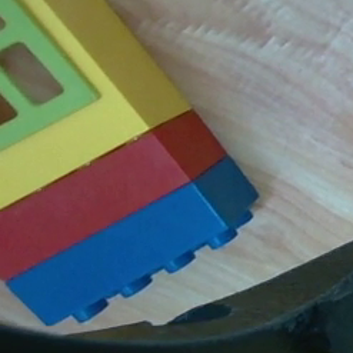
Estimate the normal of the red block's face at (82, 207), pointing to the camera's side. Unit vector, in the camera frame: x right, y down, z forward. x=-0.36, y=0.31, z=-0.88
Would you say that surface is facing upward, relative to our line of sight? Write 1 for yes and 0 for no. 0
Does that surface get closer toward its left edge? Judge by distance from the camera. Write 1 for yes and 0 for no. 0
